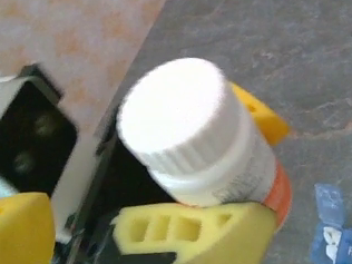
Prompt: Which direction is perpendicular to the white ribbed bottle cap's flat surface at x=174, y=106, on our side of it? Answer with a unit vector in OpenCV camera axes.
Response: (-0.42, -0.49, -0.76)

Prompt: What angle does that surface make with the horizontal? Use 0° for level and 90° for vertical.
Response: 17°.

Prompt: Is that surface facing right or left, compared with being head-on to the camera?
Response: Left.

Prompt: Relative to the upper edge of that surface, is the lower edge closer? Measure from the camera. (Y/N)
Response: Y

